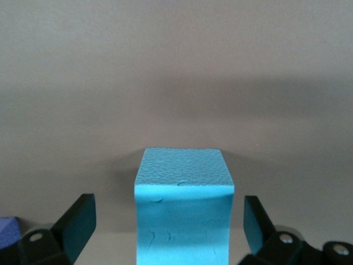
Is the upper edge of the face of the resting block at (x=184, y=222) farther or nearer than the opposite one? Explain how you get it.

Normal (right, down, forward): (-0.02, 0.23, -0.97)
Result: nearer

